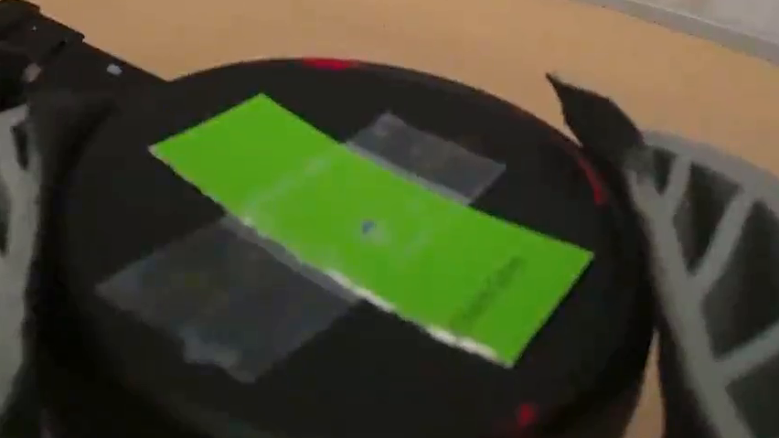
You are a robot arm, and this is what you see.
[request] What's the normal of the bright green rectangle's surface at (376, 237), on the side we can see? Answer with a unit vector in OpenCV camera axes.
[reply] [0.08, -0.69, -0.72]
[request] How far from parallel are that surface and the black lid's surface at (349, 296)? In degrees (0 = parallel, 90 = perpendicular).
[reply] 1°
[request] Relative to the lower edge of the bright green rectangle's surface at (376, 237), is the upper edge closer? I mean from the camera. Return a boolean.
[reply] false
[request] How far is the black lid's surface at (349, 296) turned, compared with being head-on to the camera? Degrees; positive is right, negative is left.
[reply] 4
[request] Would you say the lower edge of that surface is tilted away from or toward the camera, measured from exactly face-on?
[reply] toward
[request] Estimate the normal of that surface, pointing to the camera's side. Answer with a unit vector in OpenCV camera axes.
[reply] [0.08, -0.67, -0.74]
